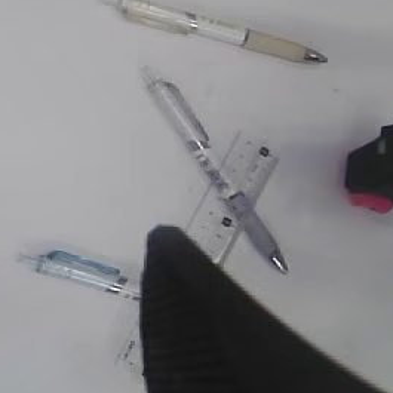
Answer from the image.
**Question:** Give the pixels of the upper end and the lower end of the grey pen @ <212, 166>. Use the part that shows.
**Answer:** <148, 66> and <283, 274>

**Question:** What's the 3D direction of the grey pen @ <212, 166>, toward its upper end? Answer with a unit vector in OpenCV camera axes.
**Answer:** [-0.52, -0.85, -0.10]

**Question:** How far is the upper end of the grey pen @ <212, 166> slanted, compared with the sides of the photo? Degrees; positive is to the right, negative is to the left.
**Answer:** -33

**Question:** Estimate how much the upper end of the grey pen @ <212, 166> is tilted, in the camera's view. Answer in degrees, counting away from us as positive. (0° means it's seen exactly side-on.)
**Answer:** -5

